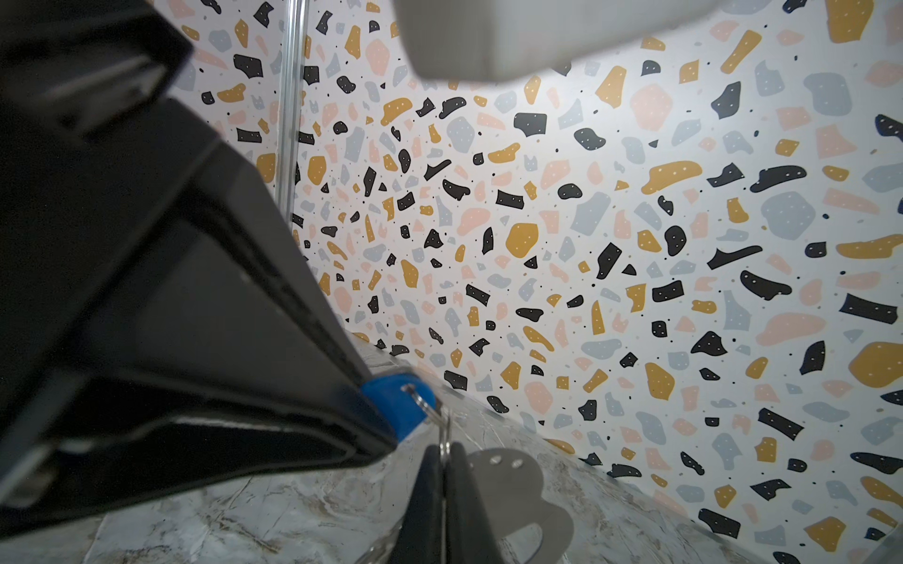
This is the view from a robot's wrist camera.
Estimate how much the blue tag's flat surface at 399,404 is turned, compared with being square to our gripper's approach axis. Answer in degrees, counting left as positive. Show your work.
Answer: Normal (right, down, forward): x=0.33, y=0.44, z=-0.83
Fingers: x=-0.03, y=-0.46, z=0.89
Result: -18
